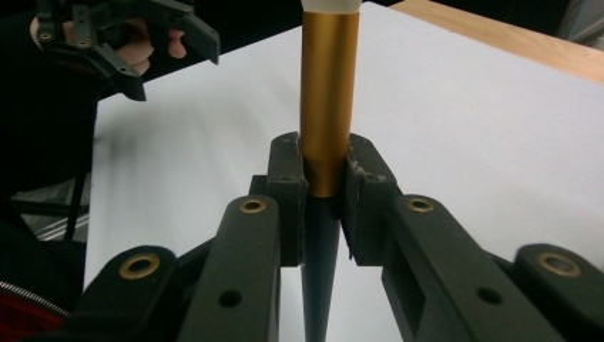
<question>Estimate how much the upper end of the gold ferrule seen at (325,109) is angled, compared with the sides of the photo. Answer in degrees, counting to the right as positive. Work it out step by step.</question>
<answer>Ends: upper (332,13); lower (320,196)
Result: 4</answer>
